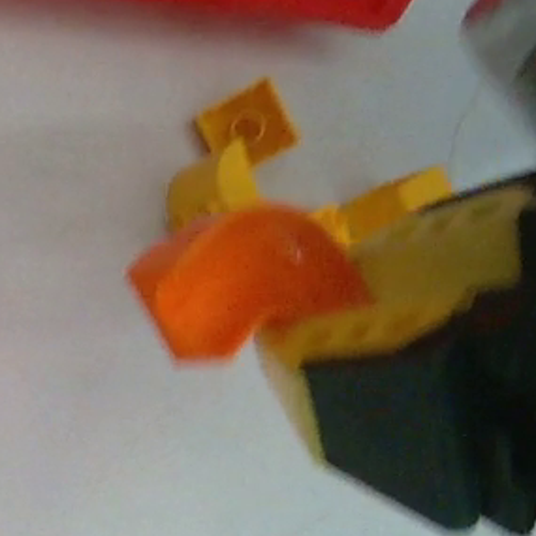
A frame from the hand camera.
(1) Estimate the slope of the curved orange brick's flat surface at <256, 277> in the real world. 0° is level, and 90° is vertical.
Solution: 7 degrees
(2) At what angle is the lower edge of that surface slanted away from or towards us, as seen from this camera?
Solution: 6 degrees towards
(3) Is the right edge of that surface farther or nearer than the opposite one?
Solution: farther
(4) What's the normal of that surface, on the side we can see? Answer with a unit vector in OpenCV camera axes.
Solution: x=0.69, y=-0.08, z=-0.72
